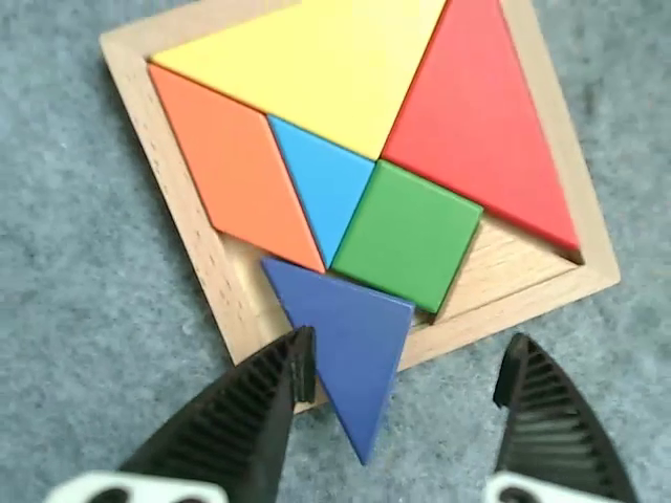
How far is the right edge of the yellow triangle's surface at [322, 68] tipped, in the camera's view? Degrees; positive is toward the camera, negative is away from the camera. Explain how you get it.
Normal (right, down, forward): [0.08, 0.05, -1.00]
Result: -3
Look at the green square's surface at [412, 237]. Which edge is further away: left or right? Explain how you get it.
Normal (right, down, forward): [0.08, 0.08, -0.99]
Result: right
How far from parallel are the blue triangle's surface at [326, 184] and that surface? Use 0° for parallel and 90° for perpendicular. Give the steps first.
Normal (right, down, forward): [0.10, 0.07, -0.99]
Other normal: [0.08, 0.08, -0.99]
Result: 1 degree
